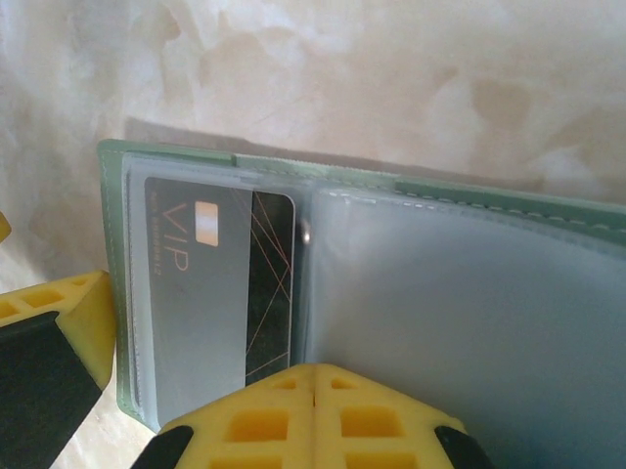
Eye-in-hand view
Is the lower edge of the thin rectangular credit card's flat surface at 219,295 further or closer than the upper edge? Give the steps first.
Normal (right, down, forward): x=-0.52, y=0.14, z=-0.84
Result: further
